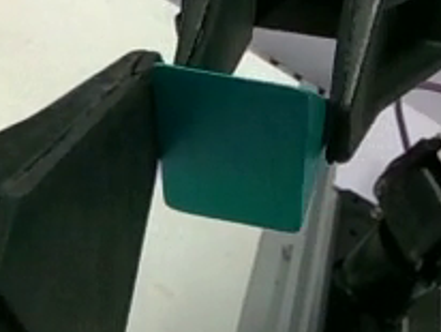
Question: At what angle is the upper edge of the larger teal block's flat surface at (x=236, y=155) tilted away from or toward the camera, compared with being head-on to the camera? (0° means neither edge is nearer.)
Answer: 40° toward

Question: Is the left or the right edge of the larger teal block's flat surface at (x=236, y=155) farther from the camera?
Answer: left

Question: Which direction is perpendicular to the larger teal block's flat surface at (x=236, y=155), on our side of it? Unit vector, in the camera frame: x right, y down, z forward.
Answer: x=-0.22, y=0.64, z=-0.73

